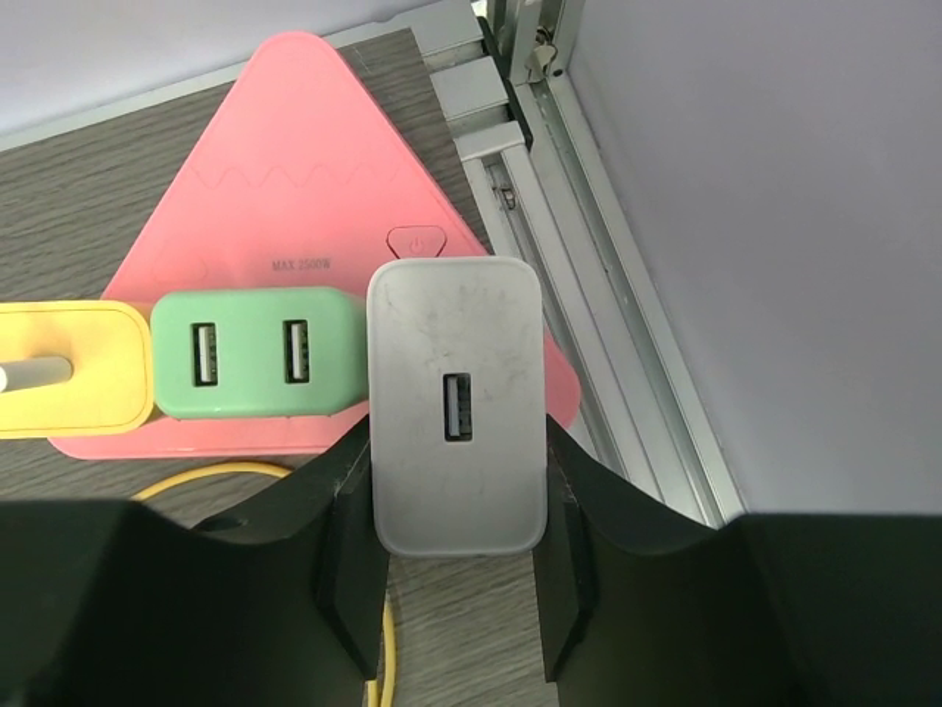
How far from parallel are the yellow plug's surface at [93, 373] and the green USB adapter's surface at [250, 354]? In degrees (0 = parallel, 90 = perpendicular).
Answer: 3°
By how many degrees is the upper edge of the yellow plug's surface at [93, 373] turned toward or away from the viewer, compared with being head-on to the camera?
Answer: toward the viewer by 4°
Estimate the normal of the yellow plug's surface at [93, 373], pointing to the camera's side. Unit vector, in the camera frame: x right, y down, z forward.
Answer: (0.00, 0.03, -1.00)
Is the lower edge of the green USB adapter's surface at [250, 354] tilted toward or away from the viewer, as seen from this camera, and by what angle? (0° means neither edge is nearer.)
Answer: toward the viewer by 1°
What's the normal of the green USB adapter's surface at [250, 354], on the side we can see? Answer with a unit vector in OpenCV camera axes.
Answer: (0.02, -0.02, -1.00)
